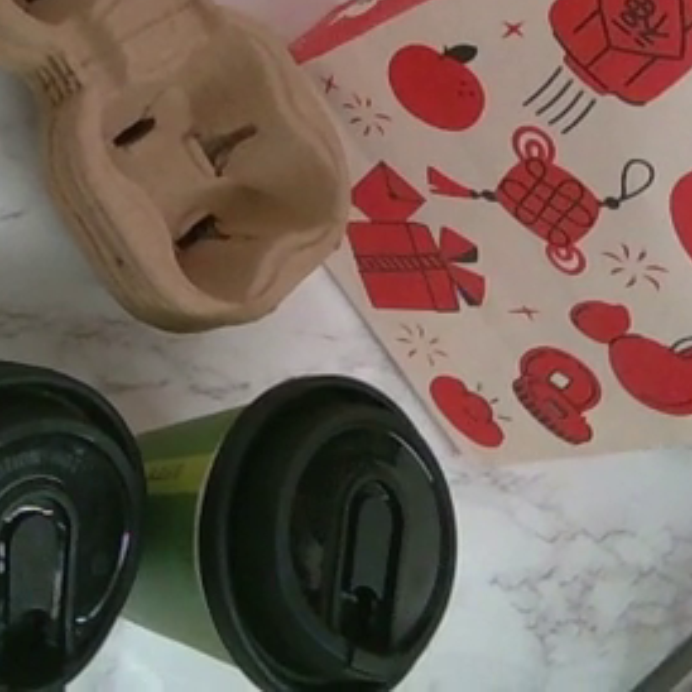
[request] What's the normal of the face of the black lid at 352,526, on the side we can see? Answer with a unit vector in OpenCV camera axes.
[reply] [0.65, -0.15, -0.74]
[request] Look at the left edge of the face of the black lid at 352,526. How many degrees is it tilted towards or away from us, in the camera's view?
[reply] 41° towards
